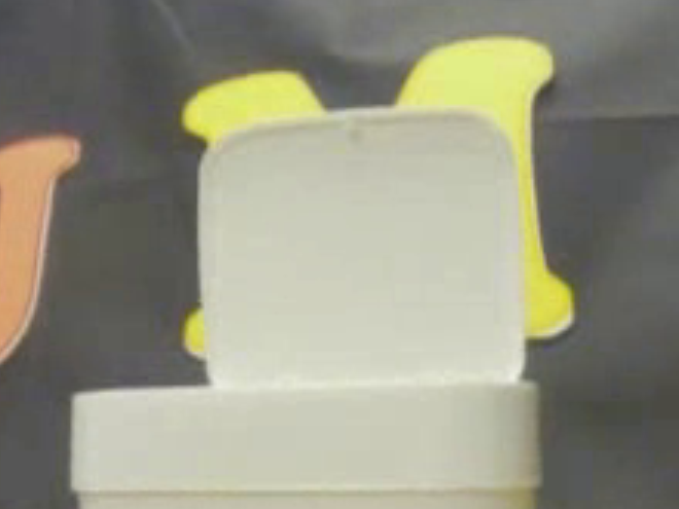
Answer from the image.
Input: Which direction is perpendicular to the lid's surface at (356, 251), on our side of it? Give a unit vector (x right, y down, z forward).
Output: [-0.25, -0.15, -0.96]
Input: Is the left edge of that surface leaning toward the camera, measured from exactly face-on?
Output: No.
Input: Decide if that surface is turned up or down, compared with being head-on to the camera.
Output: Up.
